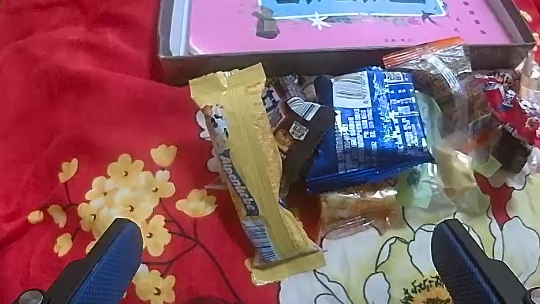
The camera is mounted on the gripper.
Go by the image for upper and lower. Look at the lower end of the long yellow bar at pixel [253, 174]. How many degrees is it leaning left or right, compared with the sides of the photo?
Right by 19 degrees
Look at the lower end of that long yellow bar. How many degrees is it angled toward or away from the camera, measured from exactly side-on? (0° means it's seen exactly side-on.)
Away from the camera by 5 degrees
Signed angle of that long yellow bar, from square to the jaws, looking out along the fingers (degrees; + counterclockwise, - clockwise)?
20
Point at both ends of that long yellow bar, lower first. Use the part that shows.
[290, 278] and [219, 70]
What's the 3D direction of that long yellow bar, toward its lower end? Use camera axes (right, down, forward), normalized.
[0.32, 0.95, 0.03]
